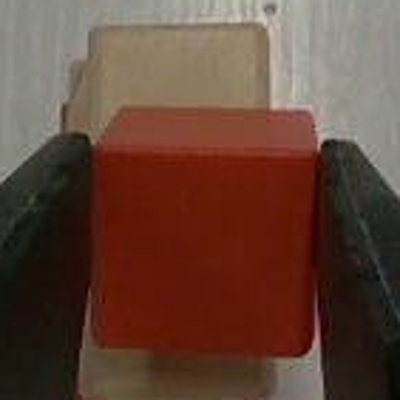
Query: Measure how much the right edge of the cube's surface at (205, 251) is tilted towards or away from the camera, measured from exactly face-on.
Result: 5° towards
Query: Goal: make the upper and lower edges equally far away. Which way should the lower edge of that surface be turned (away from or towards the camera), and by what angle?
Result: turn it 20° towards the camera
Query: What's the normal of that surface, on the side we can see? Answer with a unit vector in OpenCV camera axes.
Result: (-0.08, 0.31, -0.95)
